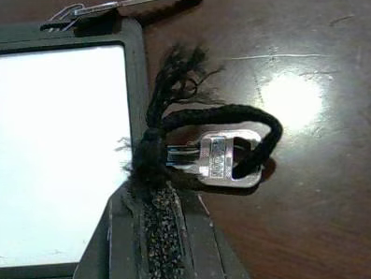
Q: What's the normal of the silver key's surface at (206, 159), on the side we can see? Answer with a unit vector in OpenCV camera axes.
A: (0.07, -0.34, -0.94)
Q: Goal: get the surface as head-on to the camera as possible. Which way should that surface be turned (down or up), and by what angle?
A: turn it down by 17°
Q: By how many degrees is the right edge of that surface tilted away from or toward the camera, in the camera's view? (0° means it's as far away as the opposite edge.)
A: away from the camera by 7°
